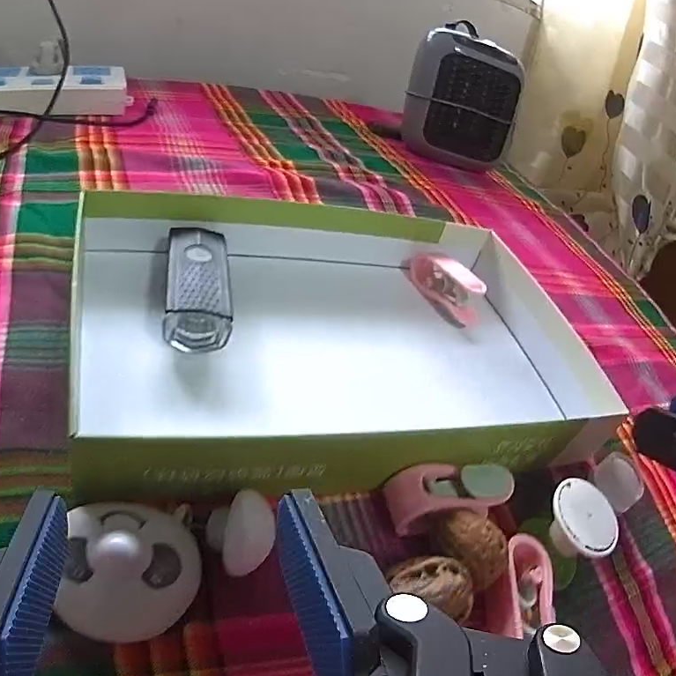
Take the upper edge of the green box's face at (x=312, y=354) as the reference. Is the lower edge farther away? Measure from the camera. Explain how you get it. Normal (right, down, forward): x=0.32, y=-0.72, z=-0.61
Result: no
